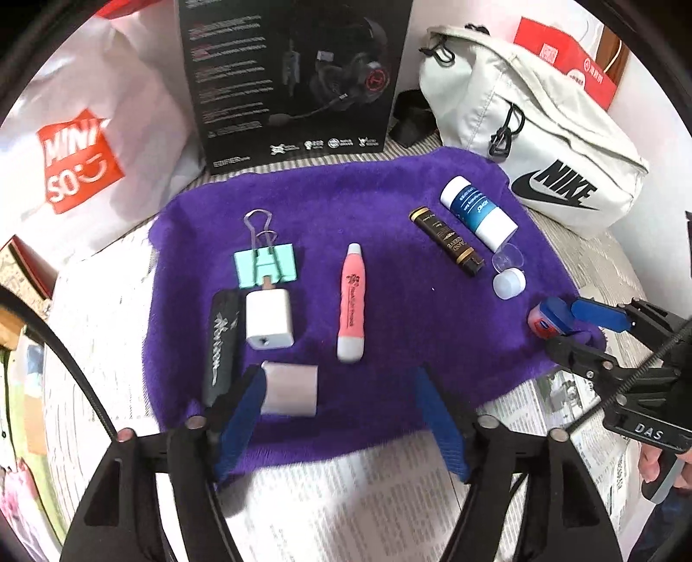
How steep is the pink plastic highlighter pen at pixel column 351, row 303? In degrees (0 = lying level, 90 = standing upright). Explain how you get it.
Ends: lower column 349, row 363; upper column 354, row 243
Axis, upper to lower (right, down, forward): (-0.05, 0.85, -0.52)
Up: (0.07, -0.50, -0.86)
Result: 1°

